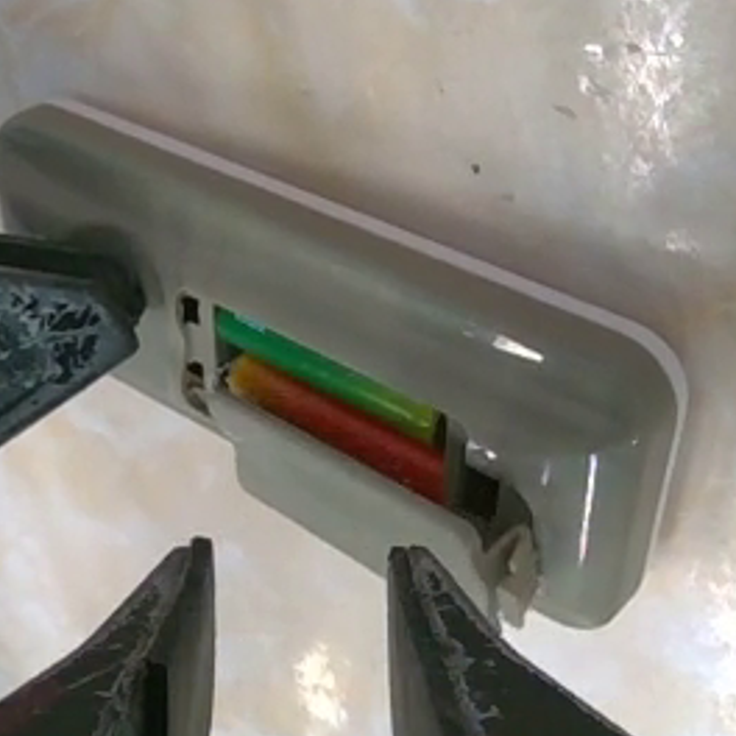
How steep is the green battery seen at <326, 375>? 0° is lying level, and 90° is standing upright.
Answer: 0 degrees.
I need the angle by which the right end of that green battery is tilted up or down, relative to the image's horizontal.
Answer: Down by 26 degrees.
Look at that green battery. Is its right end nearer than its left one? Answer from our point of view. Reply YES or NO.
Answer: YES
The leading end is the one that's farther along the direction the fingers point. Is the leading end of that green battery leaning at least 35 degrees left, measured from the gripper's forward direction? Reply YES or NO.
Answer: YES
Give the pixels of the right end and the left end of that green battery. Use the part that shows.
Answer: <440, 431> and <211, 319>
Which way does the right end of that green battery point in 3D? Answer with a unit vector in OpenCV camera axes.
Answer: x=0.81, y=0.38, z=-0.45
